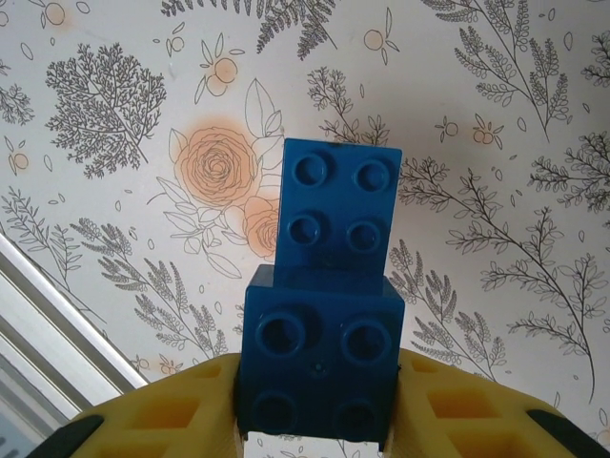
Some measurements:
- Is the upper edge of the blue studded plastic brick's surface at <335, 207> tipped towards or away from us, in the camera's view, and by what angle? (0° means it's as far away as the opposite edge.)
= Towards by 5°
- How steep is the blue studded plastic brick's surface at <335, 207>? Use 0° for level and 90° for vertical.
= 5°
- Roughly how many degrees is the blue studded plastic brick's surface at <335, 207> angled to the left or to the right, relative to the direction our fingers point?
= Left by 2°
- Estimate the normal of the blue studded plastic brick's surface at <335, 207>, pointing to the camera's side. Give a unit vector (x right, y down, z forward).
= x=-0.04, y=0.15, z=-0.99
